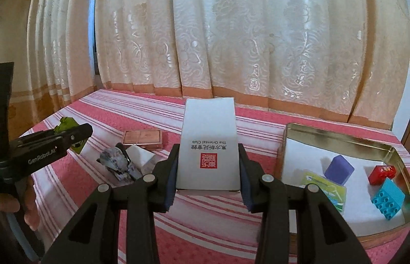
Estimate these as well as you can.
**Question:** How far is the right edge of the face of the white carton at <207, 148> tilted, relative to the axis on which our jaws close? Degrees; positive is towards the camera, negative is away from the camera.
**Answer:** 6

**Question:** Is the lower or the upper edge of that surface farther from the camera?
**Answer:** upper

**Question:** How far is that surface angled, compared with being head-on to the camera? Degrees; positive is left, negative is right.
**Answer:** 6

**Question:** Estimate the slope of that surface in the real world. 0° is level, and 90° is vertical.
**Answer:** 28 degrees

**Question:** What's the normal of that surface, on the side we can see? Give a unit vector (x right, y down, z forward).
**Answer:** x=-0.10, y=-0.46, z=-0.88

